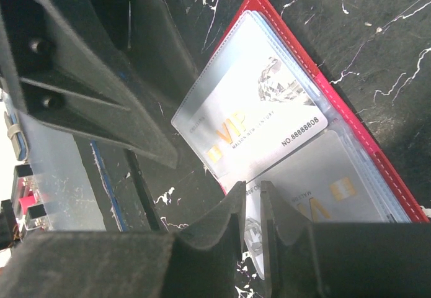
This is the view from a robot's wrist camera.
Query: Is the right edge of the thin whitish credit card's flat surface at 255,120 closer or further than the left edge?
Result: closer
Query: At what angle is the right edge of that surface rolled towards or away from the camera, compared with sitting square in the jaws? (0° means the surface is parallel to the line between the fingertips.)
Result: 39° towards the camera
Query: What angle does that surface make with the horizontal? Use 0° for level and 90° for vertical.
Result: 2°
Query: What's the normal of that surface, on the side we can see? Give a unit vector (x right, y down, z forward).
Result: [-0.73, 0.19, -0.66]
